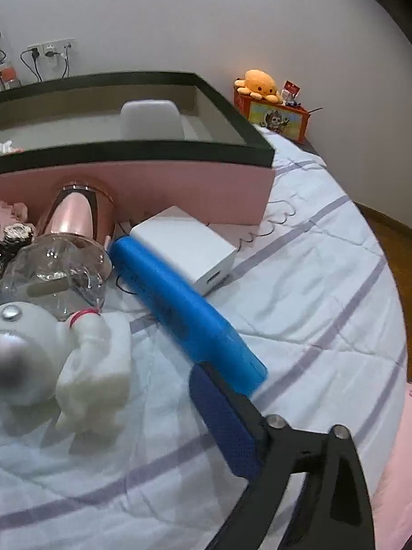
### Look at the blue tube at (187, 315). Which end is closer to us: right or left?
The right end.

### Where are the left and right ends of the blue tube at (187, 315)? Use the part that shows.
(112, 245) and (257, 388)

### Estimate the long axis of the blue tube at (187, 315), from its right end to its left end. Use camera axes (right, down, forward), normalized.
x=-0.74, y=-0.60, z=0.32

